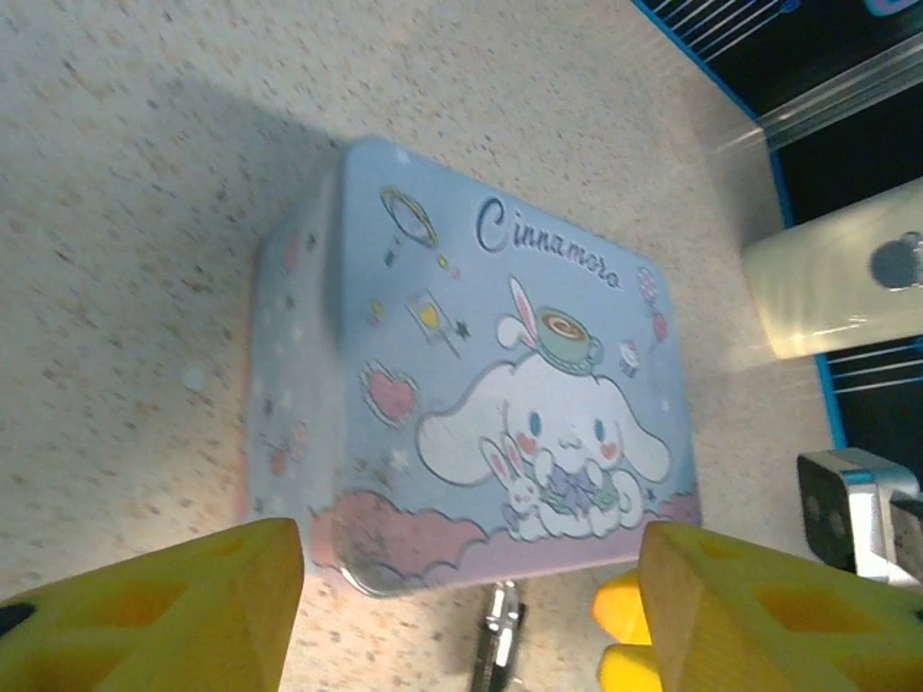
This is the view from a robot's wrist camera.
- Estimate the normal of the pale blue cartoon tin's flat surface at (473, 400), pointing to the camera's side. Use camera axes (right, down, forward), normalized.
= x=0.64, y=-0.24, z=-0.73
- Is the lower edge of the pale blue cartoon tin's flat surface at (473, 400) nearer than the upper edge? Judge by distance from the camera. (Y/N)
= Y
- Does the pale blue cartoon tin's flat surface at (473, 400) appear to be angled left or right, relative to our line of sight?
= Right
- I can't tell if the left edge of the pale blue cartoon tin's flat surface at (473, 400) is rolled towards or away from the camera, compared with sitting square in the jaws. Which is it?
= Towards
